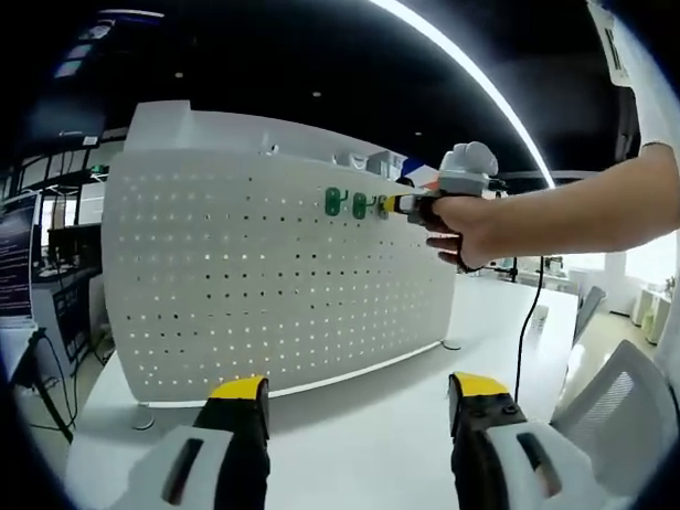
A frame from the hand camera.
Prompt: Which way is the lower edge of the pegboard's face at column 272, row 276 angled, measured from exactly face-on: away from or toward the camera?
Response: Away

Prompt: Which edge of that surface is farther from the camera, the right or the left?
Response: Right

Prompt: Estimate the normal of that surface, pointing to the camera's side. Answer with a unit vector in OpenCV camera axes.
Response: (0.51, 0.10, -0.86)

